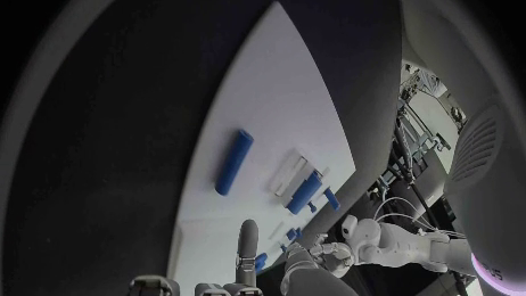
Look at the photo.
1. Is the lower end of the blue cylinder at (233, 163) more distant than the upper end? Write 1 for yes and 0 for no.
1
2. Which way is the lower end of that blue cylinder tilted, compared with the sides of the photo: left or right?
Left.
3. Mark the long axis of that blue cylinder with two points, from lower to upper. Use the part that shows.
(219, 193) and (248, 134)
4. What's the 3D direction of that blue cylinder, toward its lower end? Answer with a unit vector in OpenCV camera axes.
x=-0.57, y=0.78, z=0.25
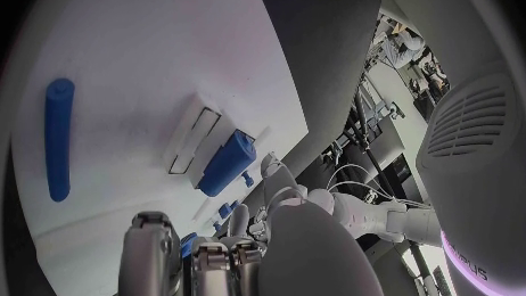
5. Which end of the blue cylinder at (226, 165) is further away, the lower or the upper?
The lower end.
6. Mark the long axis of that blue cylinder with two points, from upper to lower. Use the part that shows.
(250, 138) and (203, 193)
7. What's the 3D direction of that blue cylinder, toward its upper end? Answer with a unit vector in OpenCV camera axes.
x=0.76, y=-0.61, z=-0.22
